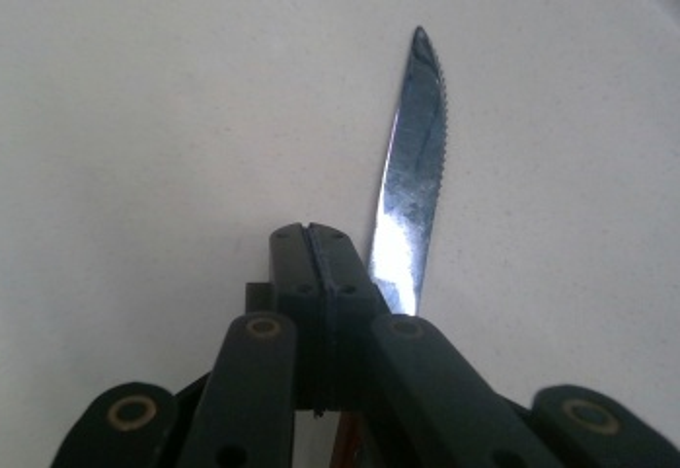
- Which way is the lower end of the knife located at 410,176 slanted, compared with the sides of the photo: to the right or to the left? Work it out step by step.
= Ends: lower 390,310; upper 432,28
Result: left
